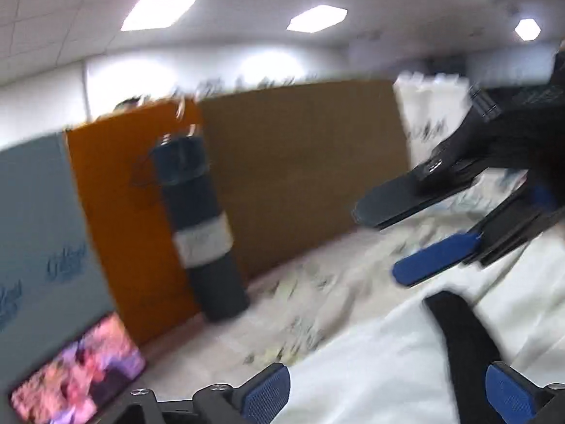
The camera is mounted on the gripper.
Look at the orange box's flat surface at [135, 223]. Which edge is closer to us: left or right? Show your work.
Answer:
Normal (right, down, forward): x=0.54, y=-0.01, z=-0.84
Result: the left edge
